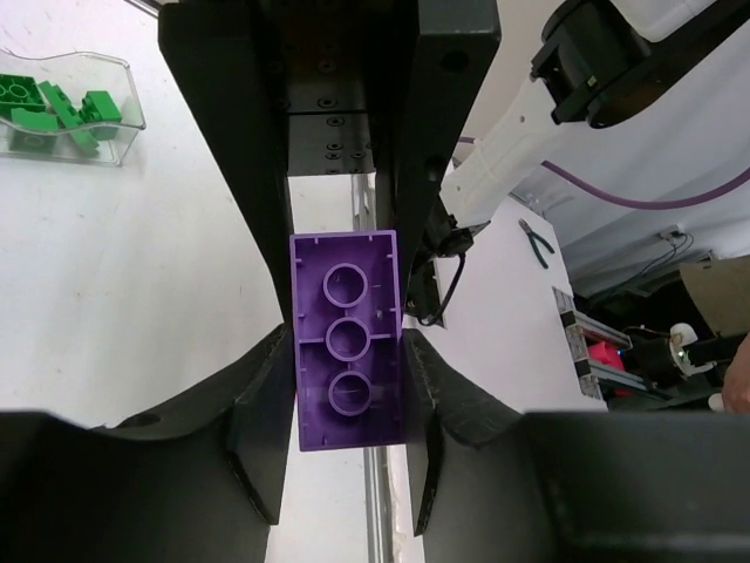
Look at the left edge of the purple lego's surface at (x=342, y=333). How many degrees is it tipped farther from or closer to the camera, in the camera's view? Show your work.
Normal (right, down, forward): [0.12, -0.08, -0.99]
Result: Closer to the camera by 3°.
